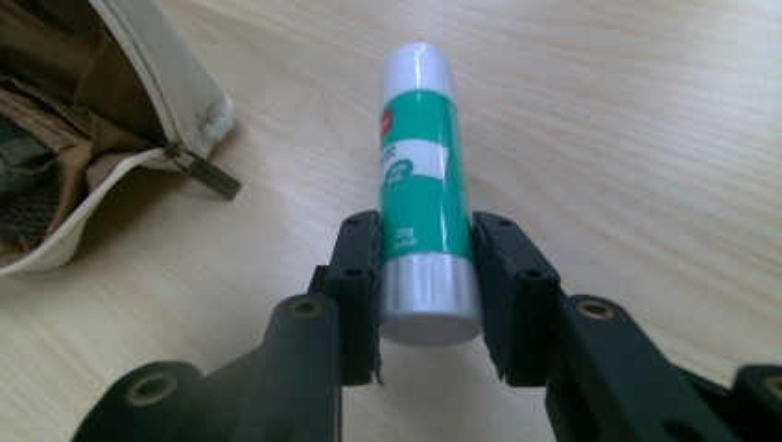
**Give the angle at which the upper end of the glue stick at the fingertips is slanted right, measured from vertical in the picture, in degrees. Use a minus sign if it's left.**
-2

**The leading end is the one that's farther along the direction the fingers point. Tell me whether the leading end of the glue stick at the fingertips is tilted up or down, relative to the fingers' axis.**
up

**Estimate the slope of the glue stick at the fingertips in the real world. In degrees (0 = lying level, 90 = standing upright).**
2°

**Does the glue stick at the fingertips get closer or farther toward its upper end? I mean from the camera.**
farther

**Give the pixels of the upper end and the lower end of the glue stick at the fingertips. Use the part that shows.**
(420,42) and (430,345)

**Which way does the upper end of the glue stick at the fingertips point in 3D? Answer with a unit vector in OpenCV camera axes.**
[0.02, -0.85, 0.53]

